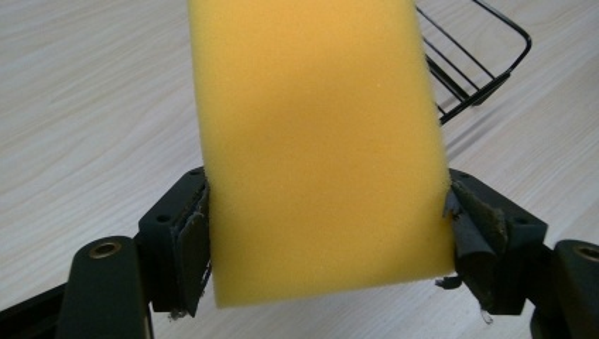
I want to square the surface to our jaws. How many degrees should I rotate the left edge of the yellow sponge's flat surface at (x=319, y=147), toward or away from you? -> Turn it toward me by 1°
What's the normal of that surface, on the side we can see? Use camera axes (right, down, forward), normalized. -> (-0.01, -0.07, -1.00)
